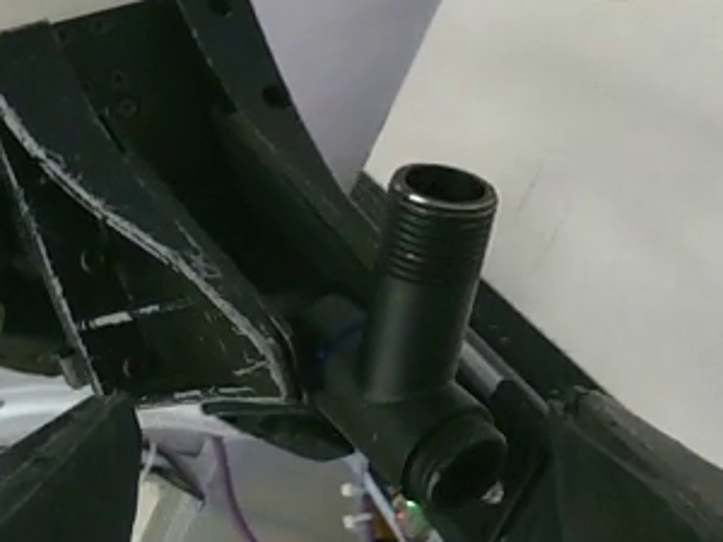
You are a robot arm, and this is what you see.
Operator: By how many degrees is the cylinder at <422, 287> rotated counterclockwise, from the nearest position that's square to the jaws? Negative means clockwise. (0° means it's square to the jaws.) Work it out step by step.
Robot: Ends: upper <448, 167>; lower <396, 406>
Axis, lower to upper (right, down, forward): x=0.16, y=-0.89, z=-0.42
Fingers: x=0.00, y=-0.75, z=0.66
Result: -10
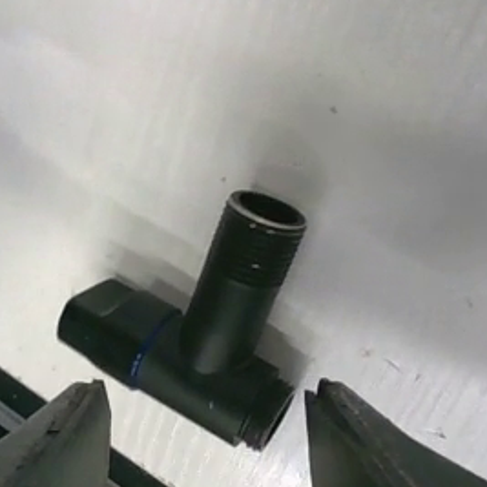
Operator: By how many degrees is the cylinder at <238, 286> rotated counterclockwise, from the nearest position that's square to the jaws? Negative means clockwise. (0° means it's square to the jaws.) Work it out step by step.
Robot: Ends: upper <270, 196>; lower <207, 375>
Axis, lower to upper (right, down, forward): x=0.30, y=-0.88, z=-0.36
Fingers: x=-0.03, y=-0.71, z=0.71
Result: -18
